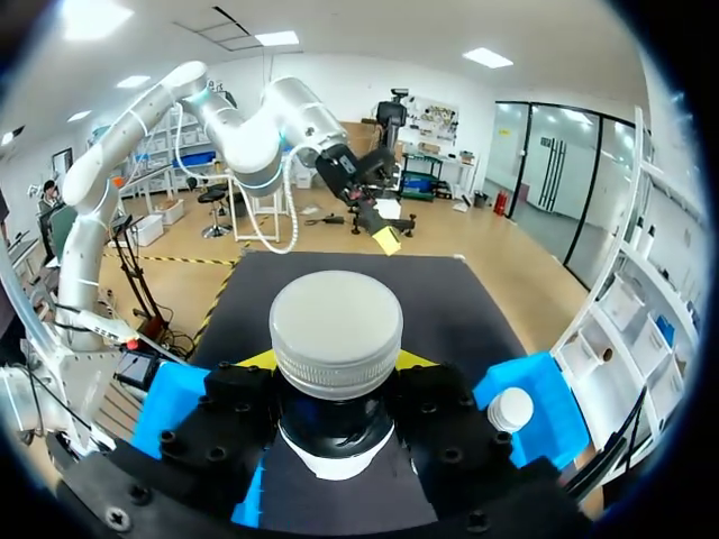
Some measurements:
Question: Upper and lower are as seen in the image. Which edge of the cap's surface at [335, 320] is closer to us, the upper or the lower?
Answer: the lower edge

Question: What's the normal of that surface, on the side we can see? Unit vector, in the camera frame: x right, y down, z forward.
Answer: x=0.08, y=-0.71, z=-0.70

